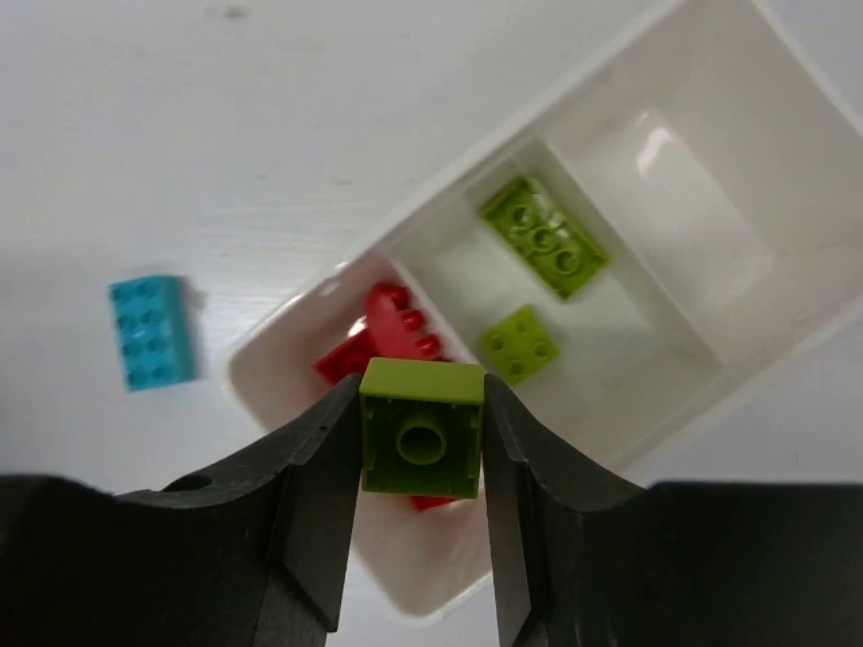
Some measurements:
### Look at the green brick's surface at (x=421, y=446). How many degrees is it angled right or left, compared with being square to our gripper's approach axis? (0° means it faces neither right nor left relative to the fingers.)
3 deg left

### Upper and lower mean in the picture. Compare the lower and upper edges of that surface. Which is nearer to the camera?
upper

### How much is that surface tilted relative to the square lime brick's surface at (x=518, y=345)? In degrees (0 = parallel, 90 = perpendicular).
20 deg

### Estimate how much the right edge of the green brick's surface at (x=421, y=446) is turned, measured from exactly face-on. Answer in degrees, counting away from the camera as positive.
-6

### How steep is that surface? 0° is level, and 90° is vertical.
17 deg

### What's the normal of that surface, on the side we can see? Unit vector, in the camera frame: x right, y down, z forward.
[-0.08, 0.32, -0.95]

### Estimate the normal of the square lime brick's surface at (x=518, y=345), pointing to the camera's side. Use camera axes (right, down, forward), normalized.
[-0.09, -0.03, -1.00]

